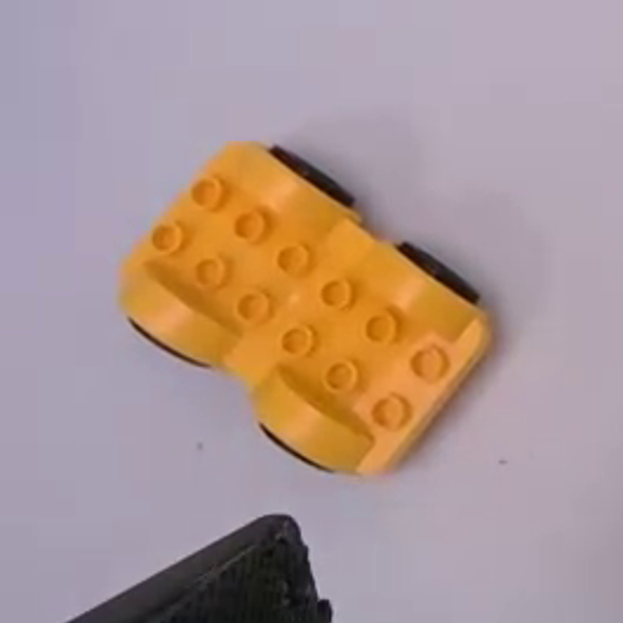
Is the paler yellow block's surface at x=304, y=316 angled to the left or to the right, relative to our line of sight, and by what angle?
25 deg to the left
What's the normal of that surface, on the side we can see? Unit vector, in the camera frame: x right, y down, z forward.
(-0.42, -0.11, -0.90)
